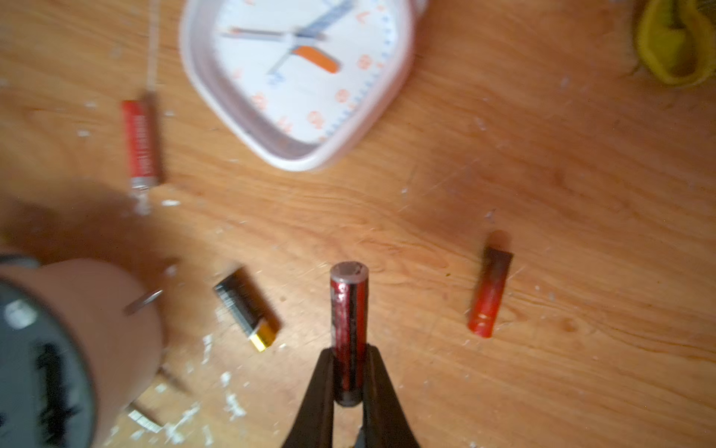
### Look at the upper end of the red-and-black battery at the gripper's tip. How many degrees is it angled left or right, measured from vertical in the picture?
1° right

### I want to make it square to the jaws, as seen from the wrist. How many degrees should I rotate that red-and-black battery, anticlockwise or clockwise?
turn it 1° anticlockwise

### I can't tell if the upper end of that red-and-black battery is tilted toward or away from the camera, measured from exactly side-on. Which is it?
toward

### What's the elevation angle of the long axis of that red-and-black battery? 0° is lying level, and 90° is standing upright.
4°

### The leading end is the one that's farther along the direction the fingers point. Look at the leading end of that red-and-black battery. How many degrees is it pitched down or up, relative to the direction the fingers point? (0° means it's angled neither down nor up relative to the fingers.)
75° up

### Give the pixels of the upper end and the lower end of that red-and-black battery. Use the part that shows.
<350, 260> and <347, 407>

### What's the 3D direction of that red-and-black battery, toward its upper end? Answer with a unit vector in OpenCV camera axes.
[0.03, -0.98, -0.21]

